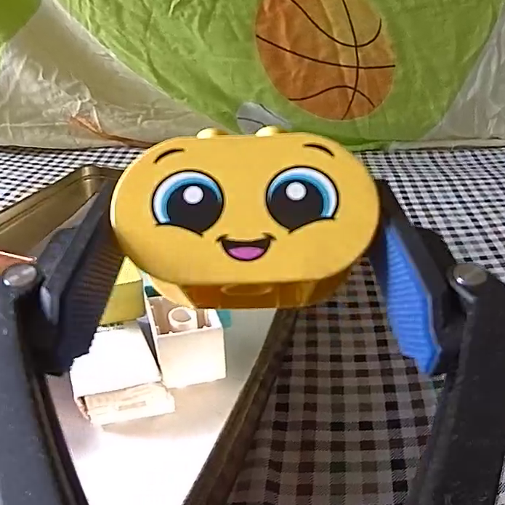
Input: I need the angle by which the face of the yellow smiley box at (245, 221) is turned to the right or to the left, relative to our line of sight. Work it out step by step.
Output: Normal (right, down, forward): (-0.03, -0.28, -0.96)
Result: 3° to the left.
